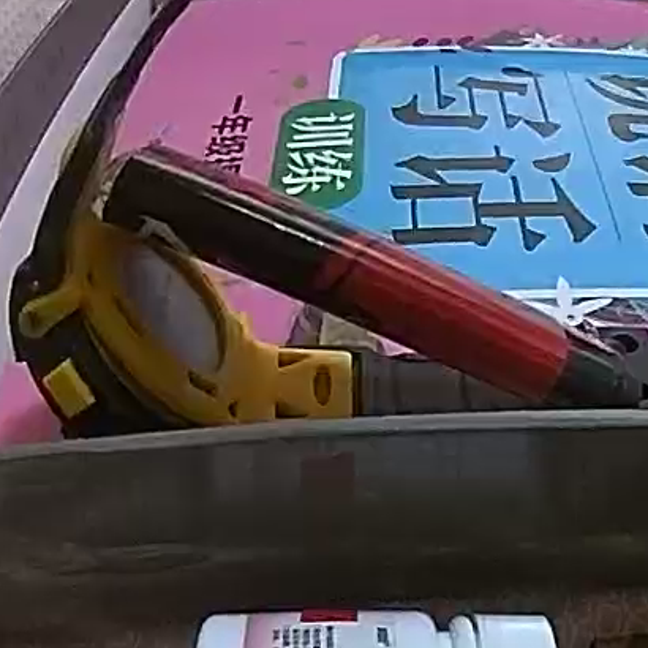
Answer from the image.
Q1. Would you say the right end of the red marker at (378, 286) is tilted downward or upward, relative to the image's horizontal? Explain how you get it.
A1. Ends: right (634, 416); left (119, 171)
Result: Down.

